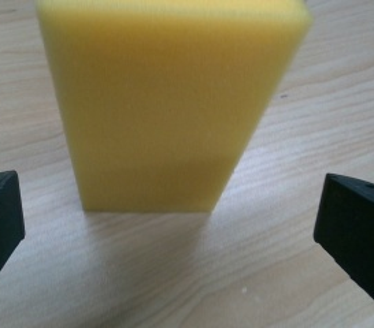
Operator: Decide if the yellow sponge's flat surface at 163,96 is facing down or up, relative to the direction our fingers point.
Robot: down
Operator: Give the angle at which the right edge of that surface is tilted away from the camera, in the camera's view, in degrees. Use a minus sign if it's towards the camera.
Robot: 5
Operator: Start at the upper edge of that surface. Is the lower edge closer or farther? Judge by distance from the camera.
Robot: farther
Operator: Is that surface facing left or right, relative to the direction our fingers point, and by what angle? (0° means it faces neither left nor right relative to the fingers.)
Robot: 0 degrees
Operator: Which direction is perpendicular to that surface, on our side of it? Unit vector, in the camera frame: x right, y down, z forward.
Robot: [0.10, 0.82, -0.57]
